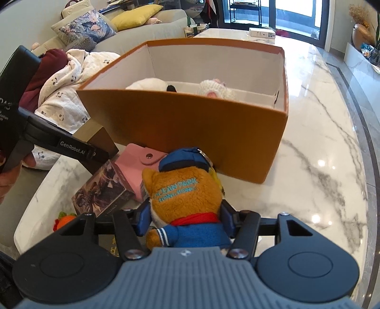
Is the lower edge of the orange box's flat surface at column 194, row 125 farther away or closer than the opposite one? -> Farther away
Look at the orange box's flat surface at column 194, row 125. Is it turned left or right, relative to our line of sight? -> Left
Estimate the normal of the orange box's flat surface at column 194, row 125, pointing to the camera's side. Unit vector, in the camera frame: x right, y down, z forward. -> (-0.41, 0.74, -0.53)
